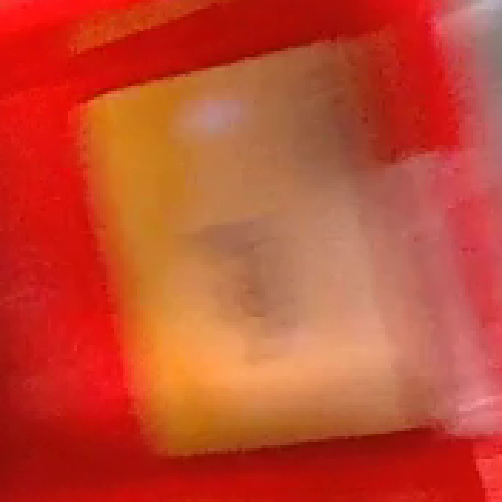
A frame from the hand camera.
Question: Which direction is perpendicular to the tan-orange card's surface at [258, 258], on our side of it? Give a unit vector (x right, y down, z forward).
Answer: [0.02, 0.03, -1.00]

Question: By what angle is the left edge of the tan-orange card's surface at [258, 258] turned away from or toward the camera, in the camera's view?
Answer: Toward by 1 degree.

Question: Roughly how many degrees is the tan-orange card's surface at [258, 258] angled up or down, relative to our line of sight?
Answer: Down by 2 degrees.

